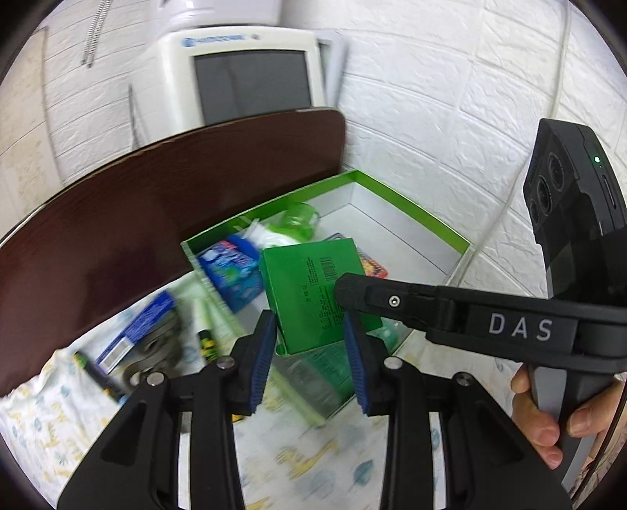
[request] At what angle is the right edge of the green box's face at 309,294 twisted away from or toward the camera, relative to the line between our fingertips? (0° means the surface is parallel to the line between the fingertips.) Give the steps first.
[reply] Normal (right, down, forward): x=0.31, y=-0.44, z=-0.84
Line between the fingertips: x=1.00, y=0.01, z=0.01
Result: Away by 18°.
